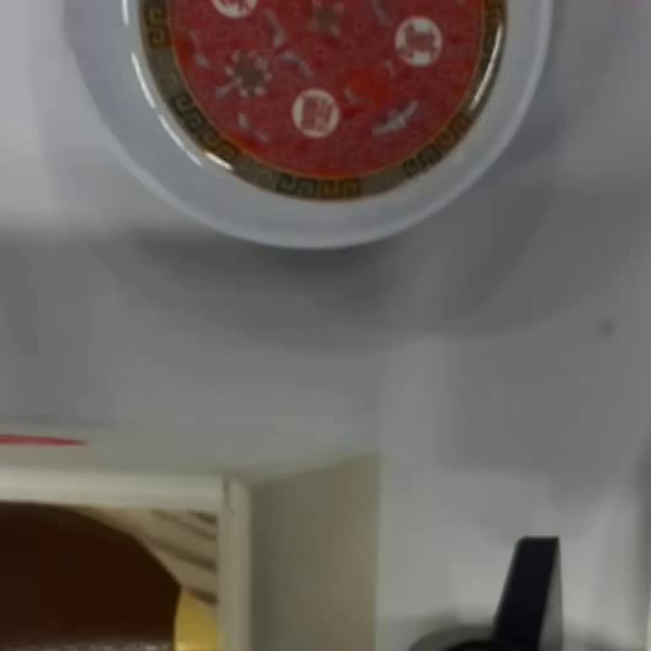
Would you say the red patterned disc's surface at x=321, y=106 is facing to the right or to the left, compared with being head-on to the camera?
Left
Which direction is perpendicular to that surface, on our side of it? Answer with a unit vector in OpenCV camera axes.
x=-0.32, y=-0.05, z=-0.95
